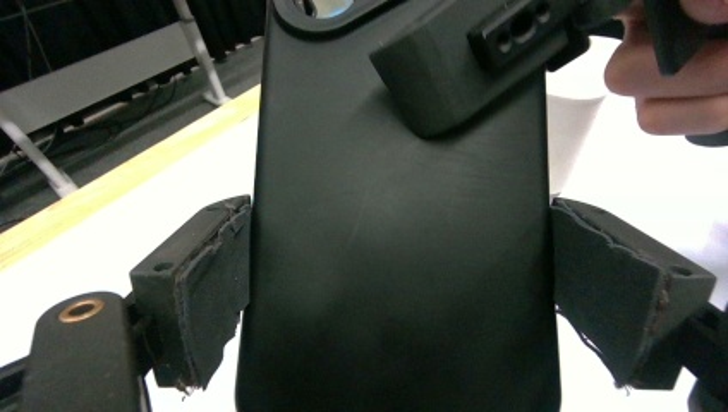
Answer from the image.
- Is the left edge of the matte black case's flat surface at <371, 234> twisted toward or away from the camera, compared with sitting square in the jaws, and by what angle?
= away by 3°
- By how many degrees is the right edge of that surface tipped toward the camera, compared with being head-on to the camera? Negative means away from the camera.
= 2
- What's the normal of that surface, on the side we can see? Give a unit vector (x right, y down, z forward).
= x=-0.05, y=-0.11, z=-0.99
